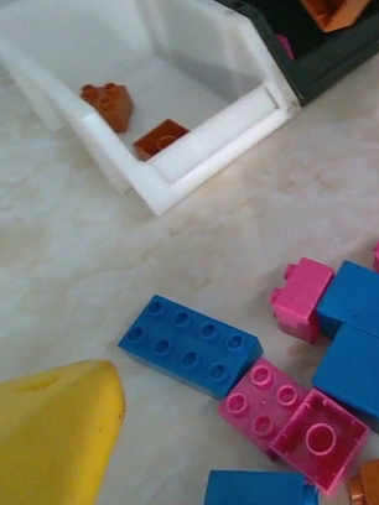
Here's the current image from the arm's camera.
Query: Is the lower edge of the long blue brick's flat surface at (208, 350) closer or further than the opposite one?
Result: Closer.
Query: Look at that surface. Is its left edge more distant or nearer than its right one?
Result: More distant.
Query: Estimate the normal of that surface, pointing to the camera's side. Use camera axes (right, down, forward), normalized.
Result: x=-0.29, y=-0.53, z=-0.80
